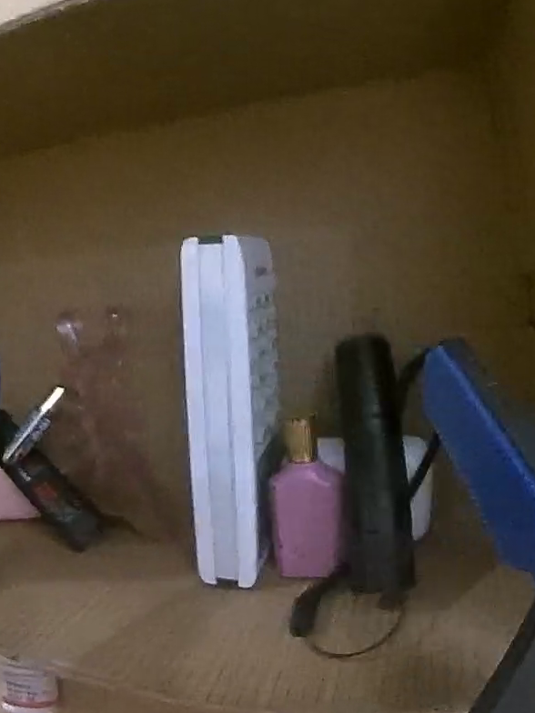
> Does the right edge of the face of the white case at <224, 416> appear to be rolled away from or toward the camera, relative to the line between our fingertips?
toward
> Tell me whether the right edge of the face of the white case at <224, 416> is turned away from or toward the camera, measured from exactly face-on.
toward
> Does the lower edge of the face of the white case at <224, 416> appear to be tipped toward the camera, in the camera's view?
no
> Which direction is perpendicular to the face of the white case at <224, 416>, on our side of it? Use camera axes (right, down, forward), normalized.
[-0.21, 0.18, -0.96]
